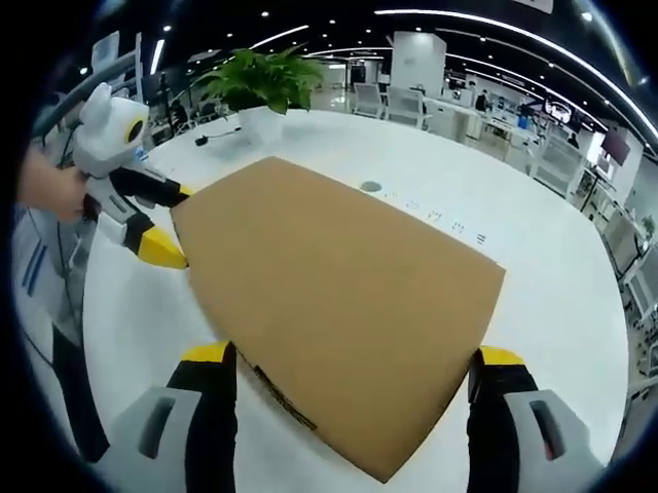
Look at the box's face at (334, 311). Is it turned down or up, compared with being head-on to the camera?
Up.

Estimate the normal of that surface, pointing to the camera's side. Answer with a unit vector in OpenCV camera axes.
[-0.08, -0.70, -0.71]

